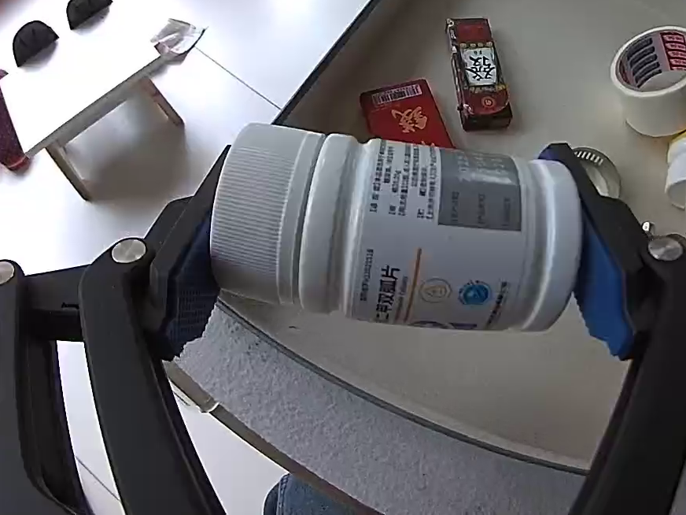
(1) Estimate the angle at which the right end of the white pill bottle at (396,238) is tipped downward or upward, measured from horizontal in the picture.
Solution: down by 7 degrees
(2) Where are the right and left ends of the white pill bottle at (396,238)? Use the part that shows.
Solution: (580,250) and (213,205)
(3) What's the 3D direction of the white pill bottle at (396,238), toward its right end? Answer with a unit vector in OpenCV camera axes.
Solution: [0.99, 0.15, -0.08]
